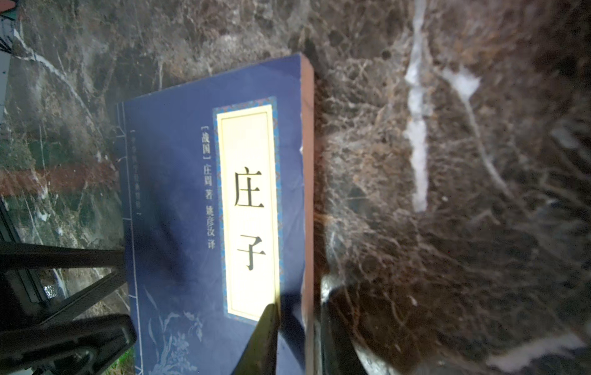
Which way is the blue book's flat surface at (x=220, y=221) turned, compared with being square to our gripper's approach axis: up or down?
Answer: up
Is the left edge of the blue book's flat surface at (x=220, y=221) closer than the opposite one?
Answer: no
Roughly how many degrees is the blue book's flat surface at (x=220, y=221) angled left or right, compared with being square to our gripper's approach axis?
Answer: 26° left
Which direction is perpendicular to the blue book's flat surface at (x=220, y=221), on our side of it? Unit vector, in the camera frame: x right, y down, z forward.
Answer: [-0.42, 0.07, -0.90]
